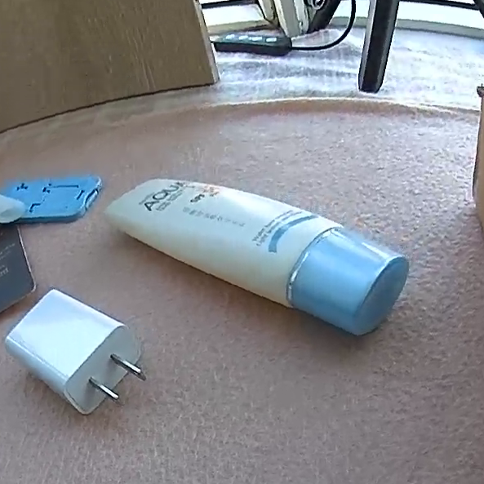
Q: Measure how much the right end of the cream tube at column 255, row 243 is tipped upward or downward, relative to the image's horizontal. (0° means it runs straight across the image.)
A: 21° downward.
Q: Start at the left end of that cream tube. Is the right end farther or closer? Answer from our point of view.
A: Closer.
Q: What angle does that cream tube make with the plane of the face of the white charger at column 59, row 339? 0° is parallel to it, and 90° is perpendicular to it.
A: 1°.
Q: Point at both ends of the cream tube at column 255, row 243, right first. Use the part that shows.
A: column 396, row 306 and column 109, row 195
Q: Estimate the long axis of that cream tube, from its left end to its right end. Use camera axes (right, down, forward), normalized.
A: x=0.75, y=0.29, z=-0.59
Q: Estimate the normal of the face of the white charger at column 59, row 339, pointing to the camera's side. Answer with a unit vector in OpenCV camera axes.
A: x=-0.19, y=-0.74, z=-0.65
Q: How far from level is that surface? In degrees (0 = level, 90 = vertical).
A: 1°.
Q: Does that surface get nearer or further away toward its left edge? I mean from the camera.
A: Further away.
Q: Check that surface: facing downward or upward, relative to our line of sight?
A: Upward.
